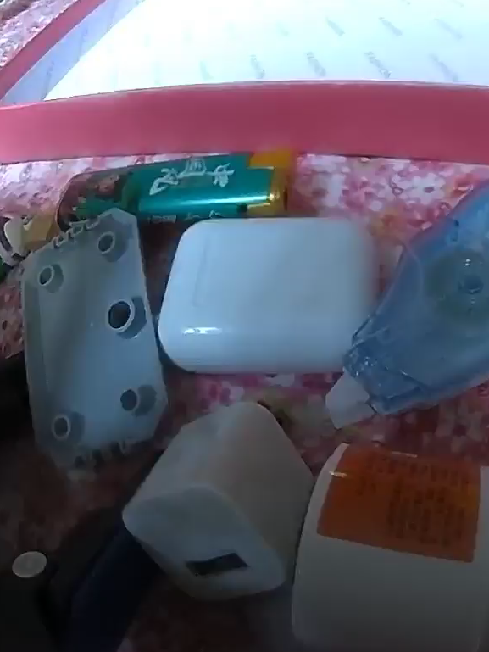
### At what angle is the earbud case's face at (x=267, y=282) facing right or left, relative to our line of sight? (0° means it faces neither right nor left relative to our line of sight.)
left by 14 degrees

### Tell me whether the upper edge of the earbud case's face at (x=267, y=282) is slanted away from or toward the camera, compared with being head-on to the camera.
away

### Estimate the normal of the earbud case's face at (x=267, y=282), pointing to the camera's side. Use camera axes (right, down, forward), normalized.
x=-0.26, y=-0.42, z=-0.87

